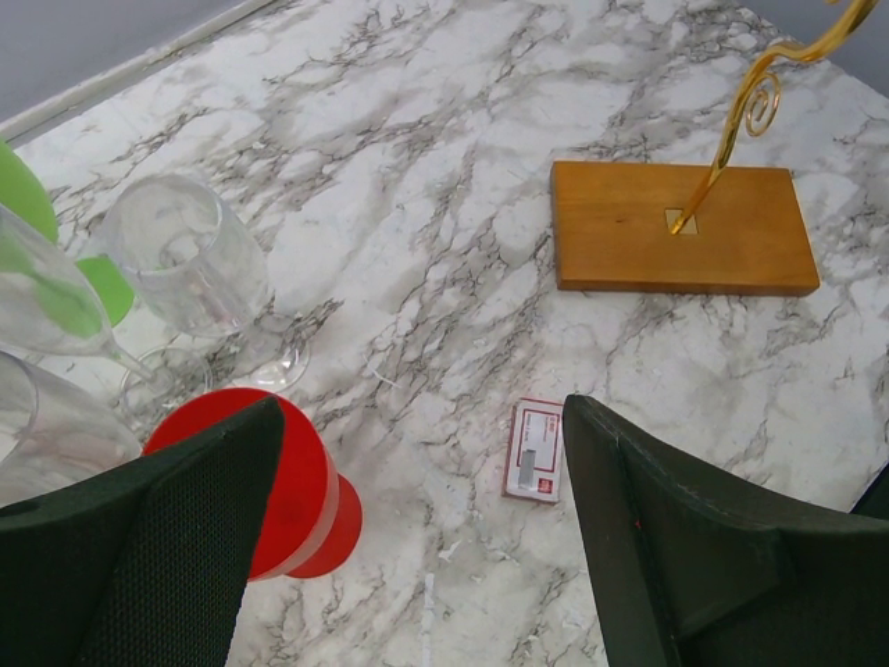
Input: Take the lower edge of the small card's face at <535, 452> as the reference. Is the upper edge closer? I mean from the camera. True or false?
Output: false
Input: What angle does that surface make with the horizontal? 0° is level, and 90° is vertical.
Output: 1°
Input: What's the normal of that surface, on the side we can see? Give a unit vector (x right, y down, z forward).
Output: x=-0.01, y=-0.40, z=-0.91
